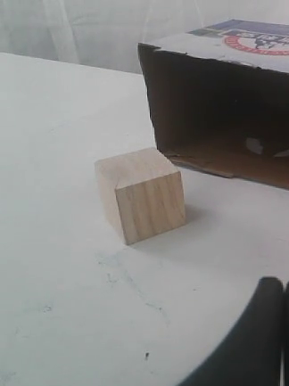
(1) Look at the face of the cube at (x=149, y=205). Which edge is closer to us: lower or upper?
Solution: the upper edge
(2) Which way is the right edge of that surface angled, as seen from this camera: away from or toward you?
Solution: away from me
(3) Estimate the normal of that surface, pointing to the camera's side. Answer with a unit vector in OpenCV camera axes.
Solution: x=0.39, y=0.46, z=-0.80
